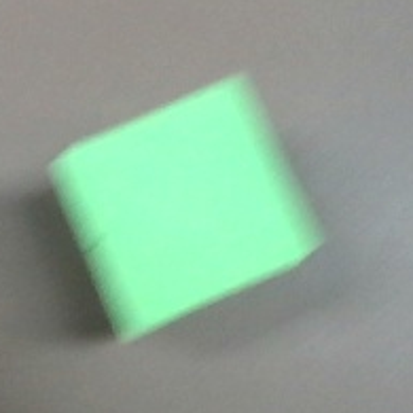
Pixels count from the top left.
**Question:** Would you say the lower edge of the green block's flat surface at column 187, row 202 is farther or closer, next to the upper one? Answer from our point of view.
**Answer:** Closer.

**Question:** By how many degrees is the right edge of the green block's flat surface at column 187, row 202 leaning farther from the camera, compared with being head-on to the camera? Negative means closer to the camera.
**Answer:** 4

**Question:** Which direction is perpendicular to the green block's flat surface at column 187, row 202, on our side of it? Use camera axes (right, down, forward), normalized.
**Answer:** (0.09, -0.16, -0.98)

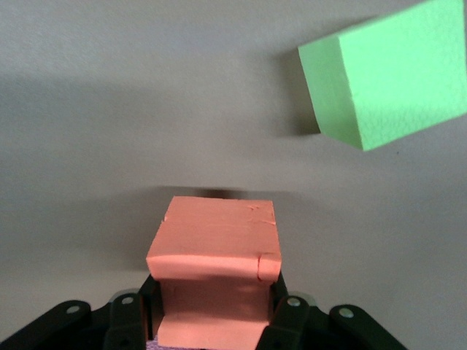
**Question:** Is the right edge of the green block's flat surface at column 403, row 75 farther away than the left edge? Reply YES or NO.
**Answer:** YES

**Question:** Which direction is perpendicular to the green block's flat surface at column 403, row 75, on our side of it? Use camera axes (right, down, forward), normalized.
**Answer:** (0.08, 0.28, -0.96)

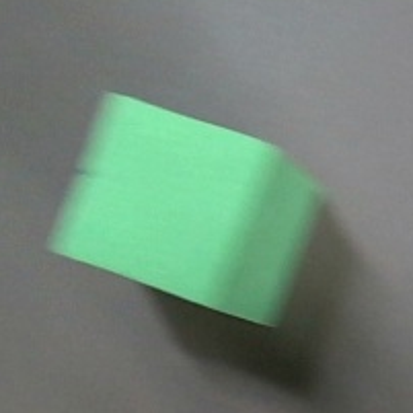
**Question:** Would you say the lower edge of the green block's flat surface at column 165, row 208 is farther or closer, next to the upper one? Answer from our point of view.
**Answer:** Closer.

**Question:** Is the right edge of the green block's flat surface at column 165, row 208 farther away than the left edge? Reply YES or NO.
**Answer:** NO

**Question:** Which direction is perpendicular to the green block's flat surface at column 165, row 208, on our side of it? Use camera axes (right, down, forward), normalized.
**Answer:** (-0.38, -0.27, -0.89)

